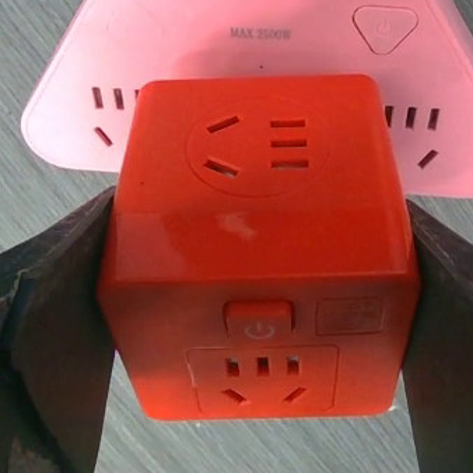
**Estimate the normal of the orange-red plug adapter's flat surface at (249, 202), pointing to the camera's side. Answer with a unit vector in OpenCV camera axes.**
[-0.09, -0.52, -0.85]

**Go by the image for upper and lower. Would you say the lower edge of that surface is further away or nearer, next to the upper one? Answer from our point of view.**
Nearer

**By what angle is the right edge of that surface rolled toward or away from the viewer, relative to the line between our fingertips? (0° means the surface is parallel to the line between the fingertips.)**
3° toward the viewer

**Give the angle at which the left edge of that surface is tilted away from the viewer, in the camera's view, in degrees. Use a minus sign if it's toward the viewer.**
5

